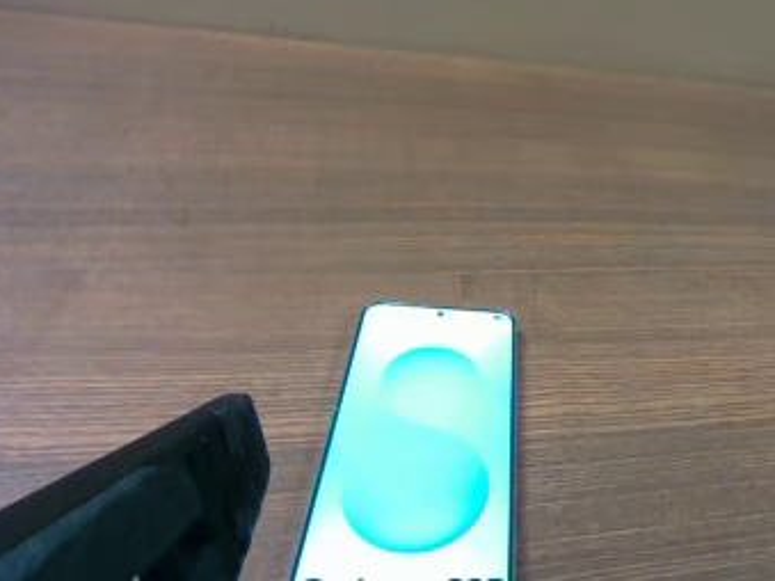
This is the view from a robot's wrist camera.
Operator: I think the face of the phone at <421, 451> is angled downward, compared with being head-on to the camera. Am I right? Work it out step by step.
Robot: Normal (right, down, forward): (0.01, -0.76, -0.65)
Result: No
